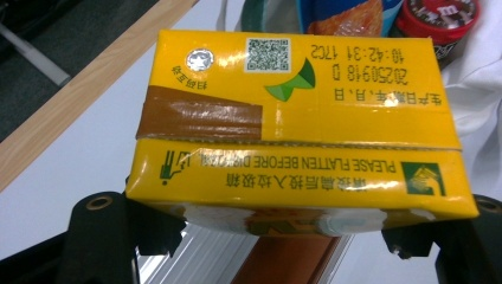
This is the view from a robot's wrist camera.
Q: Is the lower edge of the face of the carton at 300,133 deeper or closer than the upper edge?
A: Closer
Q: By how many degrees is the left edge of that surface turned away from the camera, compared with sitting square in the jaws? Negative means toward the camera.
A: 1
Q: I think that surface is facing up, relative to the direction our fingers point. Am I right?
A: Yes
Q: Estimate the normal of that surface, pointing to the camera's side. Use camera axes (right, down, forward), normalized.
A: (-0.02, -0.32, -0.95)
